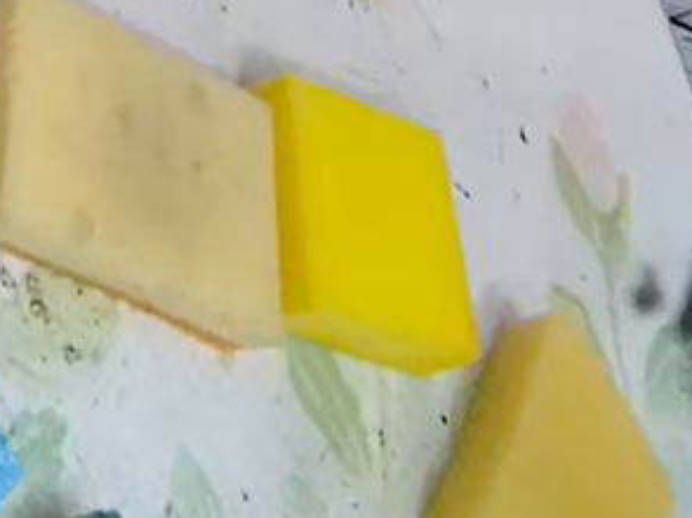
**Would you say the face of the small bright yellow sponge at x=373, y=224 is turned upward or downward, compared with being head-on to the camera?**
Upward.

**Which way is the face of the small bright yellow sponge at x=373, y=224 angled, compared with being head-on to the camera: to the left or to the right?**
To the right.

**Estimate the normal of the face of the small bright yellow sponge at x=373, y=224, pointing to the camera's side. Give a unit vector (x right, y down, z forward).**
(0.76, -0.20, -0.62)

